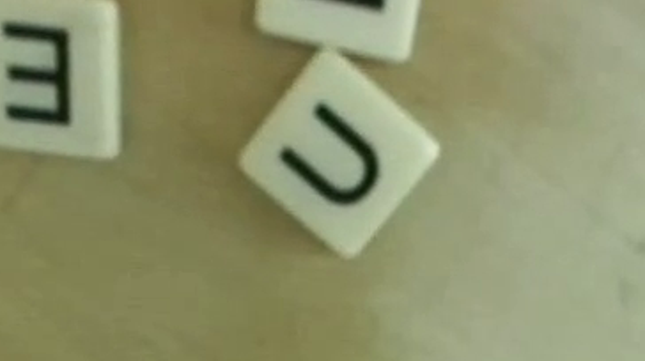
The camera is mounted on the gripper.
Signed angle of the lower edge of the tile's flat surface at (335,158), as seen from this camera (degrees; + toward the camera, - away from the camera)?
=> -6
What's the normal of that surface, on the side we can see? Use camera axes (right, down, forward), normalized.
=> [-0.13, 0.12, -0.98]
